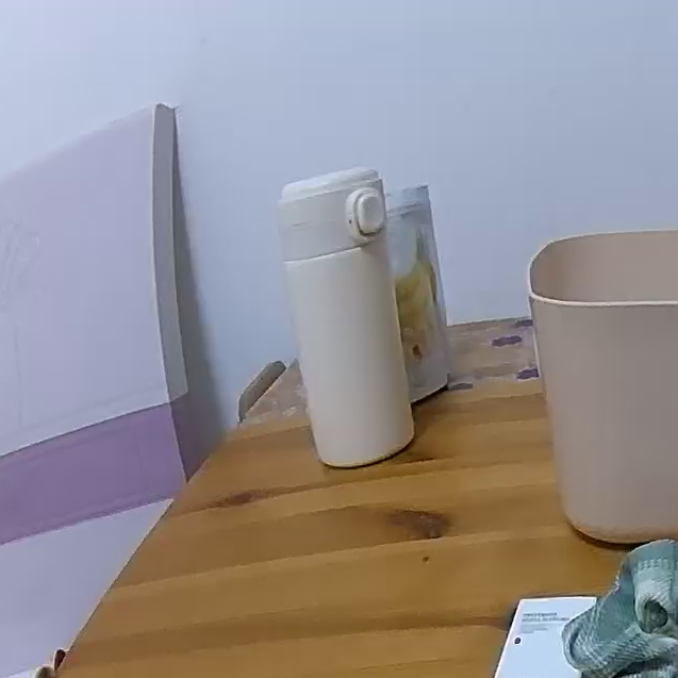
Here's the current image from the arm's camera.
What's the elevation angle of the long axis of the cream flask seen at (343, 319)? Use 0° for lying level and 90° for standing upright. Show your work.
Ends: upper (318, 176); lower (376, 463)
Axis, lower to upper (right, down, forward): [-0.25, -0.93, -0.26]
Up: [-0.20, -0.95, -0.23]
Result: 87 degrees
